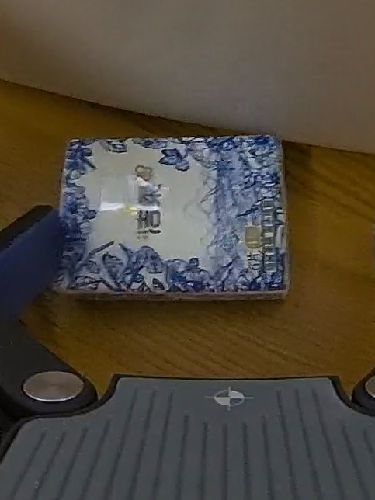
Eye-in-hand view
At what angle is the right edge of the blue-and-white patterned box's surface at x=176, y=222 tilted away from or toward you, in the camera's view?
7° toward me.
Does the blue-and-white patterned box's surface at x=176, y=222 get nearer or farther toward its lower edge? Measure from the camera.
Nearer.
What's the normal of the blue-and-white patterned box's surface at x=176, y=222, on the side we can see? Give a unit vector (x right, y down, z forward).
[-0.11, -0.19, -0.98]
